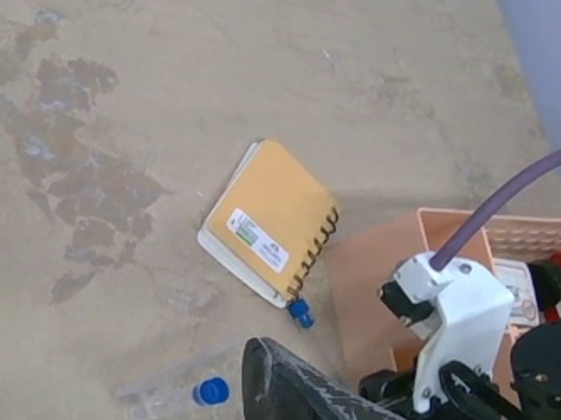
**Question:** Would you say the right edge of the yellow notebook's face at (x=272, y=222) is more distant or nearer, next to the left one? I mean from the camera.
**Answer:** More distant

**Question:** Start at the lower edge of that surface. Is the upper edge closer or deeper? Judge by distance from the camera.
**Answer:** Deeper

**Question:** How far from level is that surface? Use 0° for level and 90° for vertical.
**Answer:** 4 degrees

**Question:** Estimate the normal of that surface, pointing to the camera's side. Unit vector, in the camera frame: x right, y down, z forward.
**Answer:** x=0.59, y=-0.39, z=-0.71

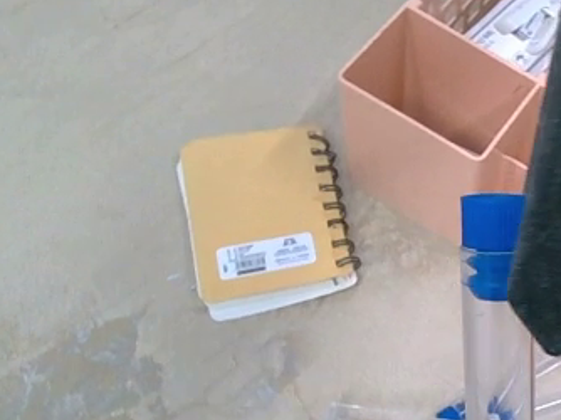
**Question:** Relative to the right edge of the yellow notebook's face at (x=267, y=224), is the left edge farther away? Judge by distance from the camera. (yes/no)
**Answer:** Yes

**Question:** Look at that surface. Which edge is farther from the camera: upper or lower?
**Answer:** The upper edge

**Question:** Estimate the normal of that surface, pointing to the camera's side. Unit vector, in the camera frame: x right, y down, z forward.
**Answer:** x=-0.18, y=-0.53, z=-0.83

